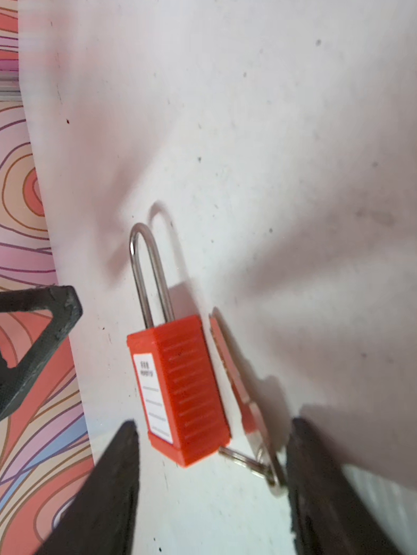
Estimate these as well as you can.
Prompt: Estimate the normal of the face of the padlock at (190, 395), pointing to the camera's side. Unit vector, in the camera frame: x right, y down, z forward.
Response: (0.35, -0.16, -0.92)

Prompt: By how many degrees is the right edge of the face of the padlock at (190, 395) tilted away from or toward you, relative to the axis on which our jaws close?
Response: 20° away from me

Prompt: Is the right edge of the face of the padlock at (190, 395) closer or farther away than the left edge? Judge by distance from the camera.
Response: Farther away

